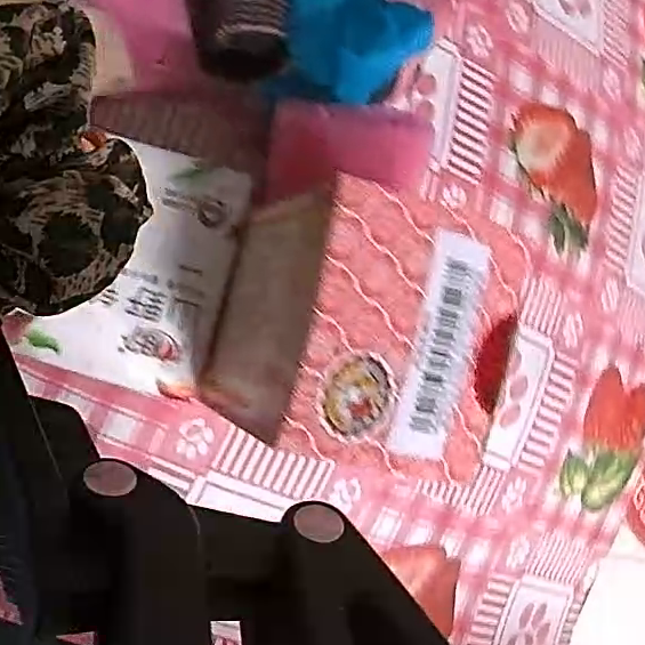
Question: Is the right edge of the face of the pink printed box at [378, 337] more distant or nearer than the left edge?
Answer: more distant

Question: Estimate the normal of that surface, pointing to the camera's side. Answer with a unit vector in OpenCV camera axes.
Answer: (0.35, 0.01, -0.93)

